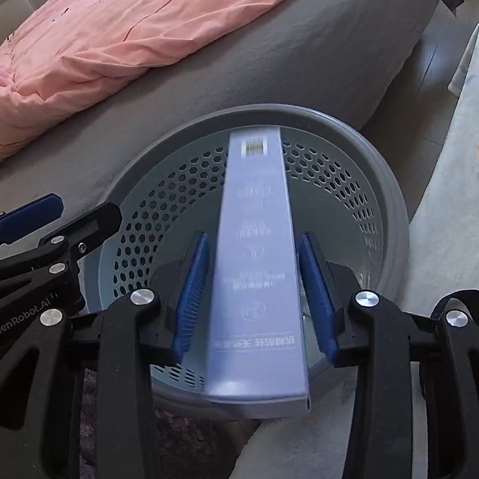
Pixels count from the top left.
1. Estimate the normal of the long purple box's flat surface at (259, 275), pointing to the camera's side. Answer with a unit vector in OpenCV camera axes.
(0.02, -0.65, -0.76)
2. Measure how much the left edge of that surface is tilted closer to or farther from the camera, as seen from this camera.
Closer by 4°.
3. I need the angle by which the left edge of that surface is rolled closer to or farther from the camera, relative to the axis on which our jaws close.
Closer by 2°.
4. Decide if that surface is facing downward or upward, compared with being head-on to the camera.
Up.
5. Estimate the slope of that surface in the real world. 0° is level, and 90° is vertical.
23°.
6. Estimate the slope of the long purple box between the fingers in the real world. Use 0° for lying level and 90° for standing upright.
15°.
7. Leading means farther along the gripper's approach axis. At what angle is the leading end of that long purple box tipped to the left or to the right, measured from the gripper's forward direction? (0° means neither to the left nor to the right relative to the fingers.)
Left by 2°.
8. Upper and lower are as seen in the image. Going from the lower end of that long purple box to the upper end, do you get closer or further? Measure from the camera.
Further.
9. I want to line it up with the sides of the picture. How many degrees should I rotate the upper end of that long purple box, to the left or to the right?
Turn it right by 2°.
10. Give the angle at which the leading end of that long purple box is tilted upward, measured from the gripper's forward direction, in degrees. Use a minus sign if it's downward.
20
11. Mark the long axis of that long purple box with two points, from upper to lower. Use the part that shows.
(251, 128) and (262, 418)
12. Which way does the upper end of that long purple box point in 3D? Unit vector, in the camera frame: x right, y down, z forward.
(0.01, -0.76, 0.65)
